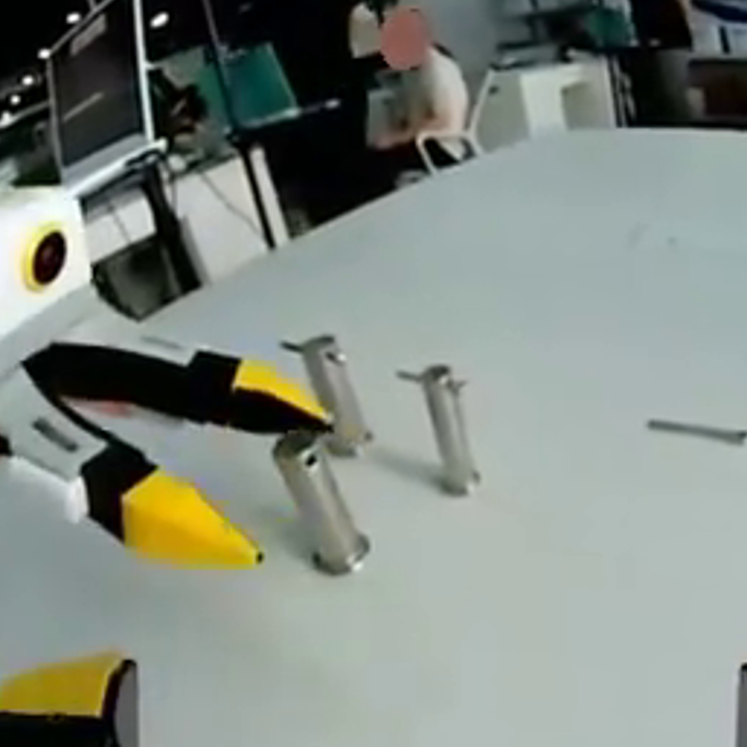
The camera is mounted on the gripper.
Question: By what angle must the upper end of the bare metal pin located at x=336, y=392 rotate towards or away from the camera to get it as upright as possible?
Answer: 0 deg

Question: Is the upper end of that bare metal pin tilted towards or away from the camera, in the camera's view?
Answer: towards

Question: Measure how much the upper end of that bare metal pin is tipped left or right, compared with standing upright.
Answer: left by 2 deg

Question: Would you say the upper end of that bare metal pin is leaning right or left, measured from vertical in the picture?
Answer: left

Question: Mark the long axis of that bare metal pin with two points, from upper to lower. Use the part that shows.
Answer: x=313, y=333 and x=358, y=452

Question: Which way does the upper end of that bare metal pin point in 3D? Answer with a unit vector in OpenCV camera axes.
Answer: [-0.29, -0.85, -0.45]

